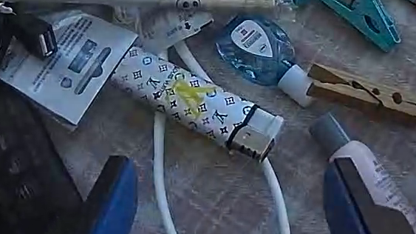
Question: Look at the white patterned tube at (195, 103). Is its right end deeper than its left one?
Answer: No.

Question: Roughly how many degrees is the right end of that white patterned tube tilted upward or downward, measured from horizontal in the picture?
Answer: Downward by 30 deg.

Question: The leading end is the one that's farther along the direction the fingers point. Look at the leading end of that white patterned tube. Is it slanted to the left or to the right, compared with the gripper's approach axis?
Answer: To the left.

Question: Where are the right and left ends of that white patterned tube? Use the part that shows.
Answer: (271, 147) and (120, 58)

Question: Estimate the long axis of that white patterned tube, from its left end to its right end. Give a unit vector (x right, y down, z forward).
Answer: (0.82, 0.48, -0.31)

